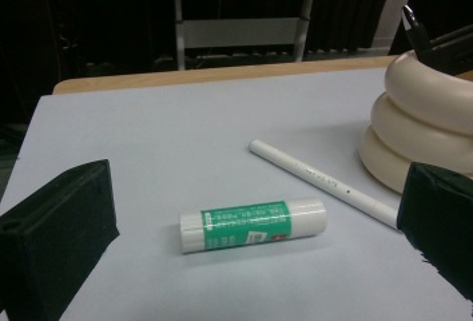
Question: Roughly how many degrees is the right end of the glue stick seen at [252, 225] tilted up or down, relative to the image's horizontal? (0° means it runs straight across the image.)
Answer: 7° up.

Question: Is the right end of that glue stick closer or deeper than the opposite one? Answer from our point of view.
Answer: Deeper.

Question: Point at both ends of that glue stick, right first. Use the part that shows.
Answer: [326, 215] and [180, 234]

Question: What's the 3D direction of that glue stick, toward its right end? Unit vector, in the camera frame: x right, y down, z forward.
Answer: [0.98, -0.09, 0.19]

